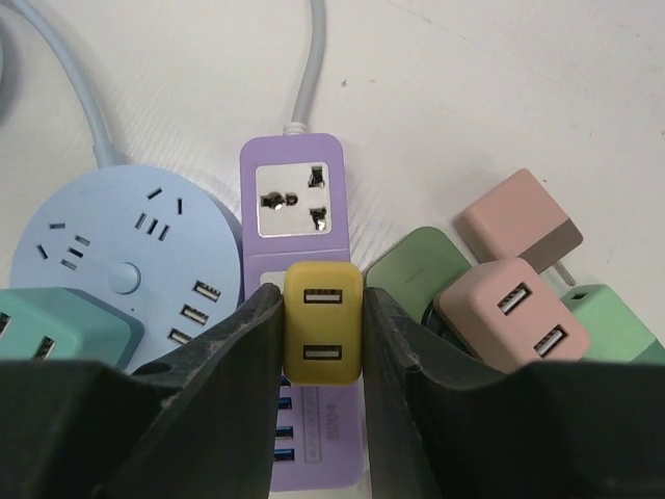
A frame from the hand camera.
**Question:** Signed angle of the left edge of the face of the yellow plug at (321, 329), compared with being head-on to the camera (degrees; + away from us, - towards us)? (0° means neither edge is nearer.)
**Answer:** -1

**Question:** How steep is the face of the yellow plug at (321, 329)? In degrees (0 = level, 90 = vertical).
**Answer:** 6°

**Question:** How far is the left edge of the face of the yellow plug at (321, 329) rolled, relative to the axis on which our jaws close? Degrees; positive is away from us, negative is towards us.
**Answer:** -2

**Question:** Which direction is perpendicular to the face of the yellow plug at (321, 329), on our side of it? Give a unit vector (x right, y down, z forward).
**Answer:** [0.05, -0.01, -1.00]

